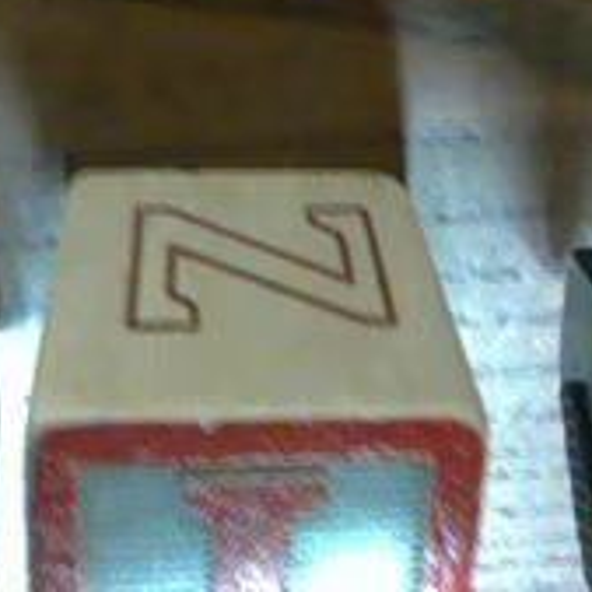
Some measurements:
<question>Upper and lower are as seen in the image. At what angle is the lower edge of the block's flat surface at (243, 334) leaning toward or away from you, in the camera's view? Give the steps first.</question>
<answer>Normal (right, down, forward): x=0.04, y=-0.79, z=-0.61
Result: toward me by 50 deg</answer>
